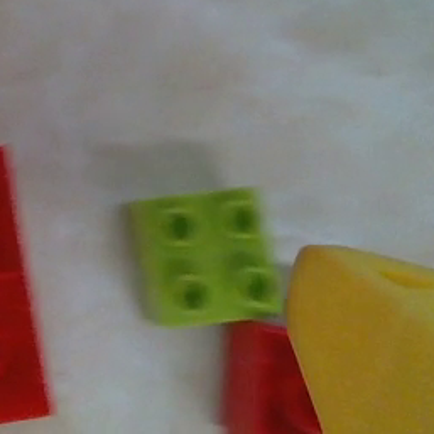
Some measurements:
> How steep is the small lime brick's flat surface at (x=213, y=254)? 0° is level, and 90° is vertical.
5 deg
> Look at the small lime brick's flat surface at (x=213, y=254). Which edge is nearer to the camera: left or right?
the left edge
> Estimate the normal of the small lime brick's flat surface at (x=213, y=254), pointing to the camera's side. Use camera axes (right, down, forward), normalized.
[0.32, -0.12, -0.94]
